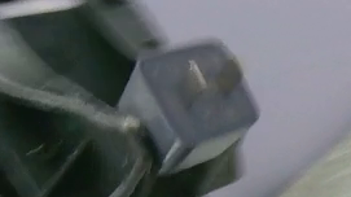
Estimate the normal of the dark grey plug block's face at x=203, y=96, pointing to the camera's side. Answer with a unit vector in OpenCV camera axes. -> (0.24, -0.31, -0.92)
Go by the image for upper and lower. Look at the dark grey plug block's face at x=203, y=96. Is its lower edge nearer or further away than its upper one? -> Nearer
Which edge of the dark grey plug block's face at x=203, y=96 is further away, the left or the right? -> Right
